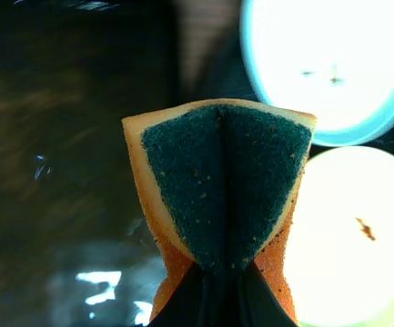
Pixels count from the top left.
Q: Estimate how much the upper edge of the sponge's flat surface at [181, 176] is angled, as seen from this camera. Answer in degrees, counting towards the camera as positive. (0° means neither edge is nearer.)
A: 0
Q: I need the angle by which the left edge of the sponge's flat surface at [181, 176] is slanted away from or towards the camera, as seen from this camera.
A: 3 degrees away from the camera
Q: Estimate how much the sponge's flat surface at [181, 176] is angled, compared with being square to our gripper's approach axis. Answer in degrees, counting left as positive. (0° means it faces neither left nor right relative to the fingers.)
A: -5
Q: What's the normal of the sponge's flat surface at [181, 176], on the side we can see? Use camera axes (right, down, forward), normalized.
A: [-0.01, -0.05, -1.00]
